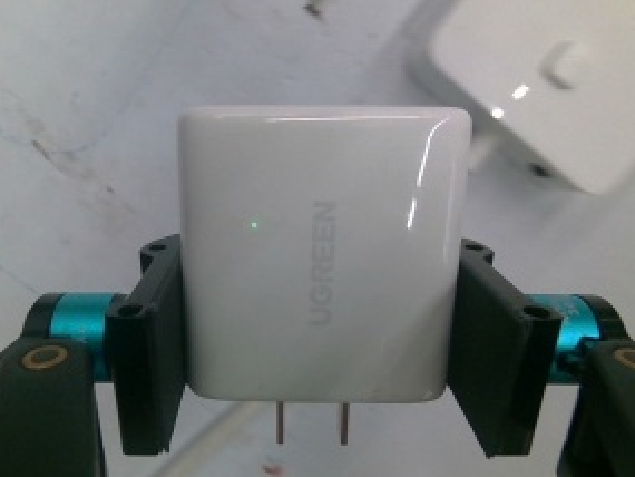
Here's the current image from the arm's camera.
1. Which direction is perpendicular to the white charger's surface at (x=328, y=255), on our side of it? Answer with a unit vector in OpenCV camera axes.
[0.03, 0.18, -0.98]
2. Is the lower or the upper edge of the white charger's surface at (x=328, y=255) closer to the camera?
The upper edge
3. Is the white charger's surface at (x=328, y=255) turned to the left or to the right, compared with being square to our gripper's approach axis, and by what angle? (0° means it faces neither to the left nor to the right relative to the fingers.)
4° to the left
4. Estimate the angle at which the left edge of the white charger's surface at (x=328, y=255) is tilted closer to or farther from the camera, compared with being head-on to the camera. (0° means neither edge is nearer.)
3° closer to the camera
